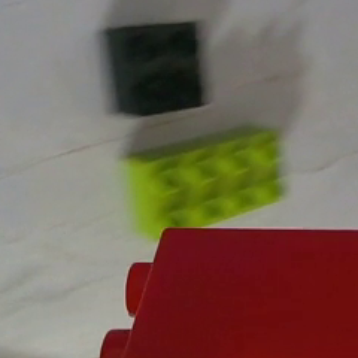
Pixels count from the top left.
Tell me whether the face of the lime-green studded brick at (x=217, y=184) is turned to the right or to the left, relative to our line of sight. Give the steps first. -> Normal (right, down, forward): x=0.48, y=0.16, z=-0.87
Result: to the right
